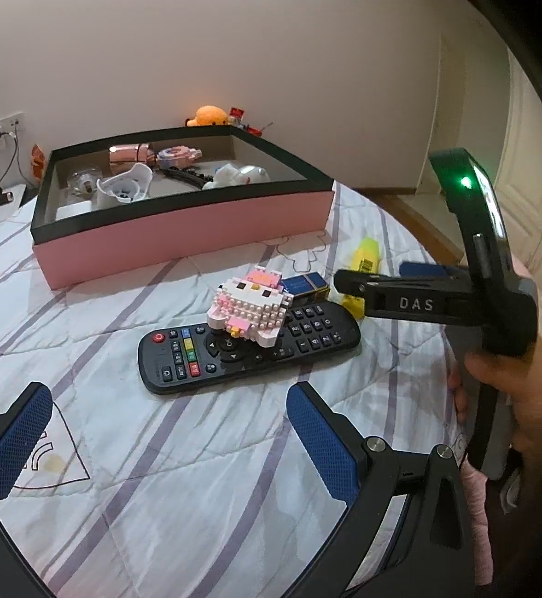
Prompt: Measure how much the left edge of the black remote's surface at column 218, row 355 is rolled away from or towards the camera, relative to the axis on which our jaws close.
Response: 6° away from the camera

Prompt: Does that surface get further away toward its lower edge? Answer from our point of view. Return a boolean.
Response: false

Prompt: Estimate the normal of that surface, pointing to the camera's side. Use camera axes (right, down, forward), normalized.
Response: (0.18, -0.69, -0.70)

